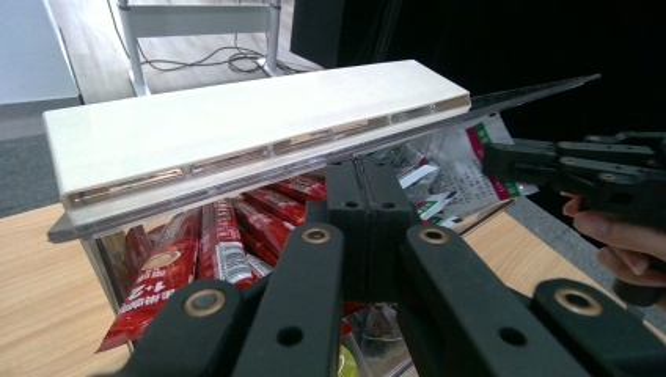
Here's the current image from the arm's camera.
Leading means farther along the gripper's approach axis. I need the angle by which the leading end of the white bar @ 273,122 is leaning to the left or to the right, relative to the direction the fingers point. 53° right.
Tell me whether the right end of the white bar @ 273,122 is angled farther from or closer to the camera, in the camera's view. Farther.
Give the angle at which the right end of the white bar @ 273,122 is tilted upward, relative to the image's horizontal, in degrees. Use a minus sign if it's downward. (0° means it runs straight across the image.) 12
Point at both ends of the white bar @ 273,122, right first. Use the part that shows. 467,82 and 50,170
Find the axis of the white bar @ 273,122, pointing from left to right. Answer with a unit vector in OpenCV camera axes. [0.79, -0.29, 0.54]
